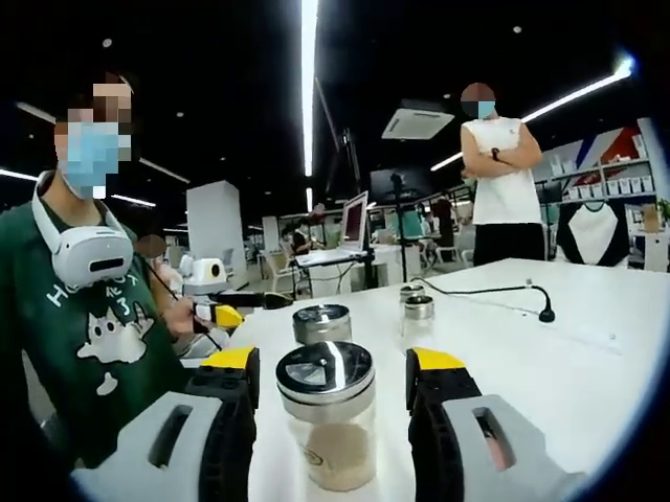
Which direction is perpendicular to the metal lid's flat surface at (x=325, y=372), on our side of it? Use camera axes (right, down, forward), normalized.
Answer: [-0.11, -0.99, -0.12]
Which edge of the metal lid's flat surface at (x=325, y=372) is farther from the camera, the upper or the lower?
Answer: Upper.
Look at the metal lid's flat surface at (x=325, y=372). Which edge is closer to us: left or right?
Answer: Right.
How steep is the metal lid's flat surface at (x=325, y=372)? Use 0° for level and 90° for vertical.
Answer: 4 deg.
